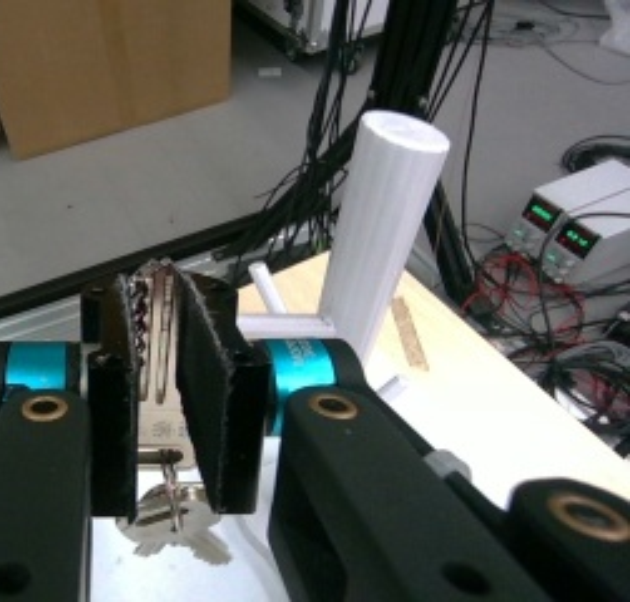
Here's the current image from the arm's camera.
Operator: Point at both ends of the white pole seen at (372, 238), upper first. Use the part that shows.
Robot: (408, 113) and (338, 353)
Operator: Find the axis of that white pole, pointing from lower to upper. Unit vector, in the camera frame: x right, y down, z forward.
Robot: [0.12, -0.61, -0.79]
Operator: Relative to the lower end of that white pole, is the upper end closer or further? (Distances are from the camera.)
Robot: closer
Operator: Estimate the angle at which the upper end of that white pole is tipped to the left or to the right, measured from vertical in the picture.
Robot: 16° to the right
